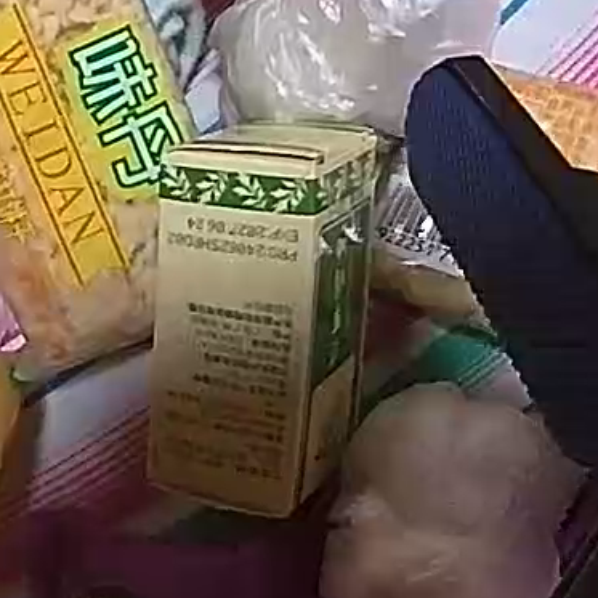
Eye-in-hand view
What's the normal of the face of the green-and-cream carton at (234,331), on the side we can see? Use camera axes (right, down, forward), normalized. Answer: (-0.36, 0.31, -0.88)
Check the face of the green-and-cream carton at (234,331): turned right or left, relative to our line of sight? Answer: left
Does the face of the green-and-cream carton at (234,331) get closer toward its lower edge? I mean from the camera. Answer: no
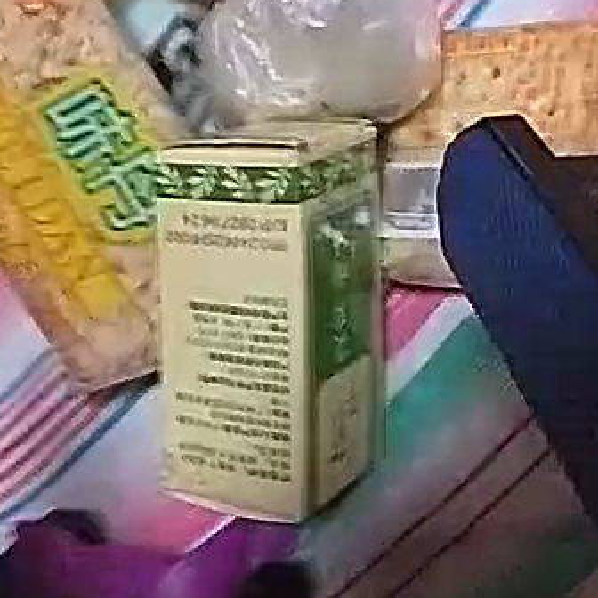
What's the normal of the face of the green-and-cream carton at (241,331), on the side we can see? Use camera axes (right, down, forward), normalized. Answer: (-0.49, 0.27, -0.83)
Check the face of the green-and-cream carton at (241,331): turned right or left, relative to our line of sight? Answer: left
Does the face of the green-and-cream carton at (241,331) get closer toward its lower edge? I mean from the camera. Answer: no
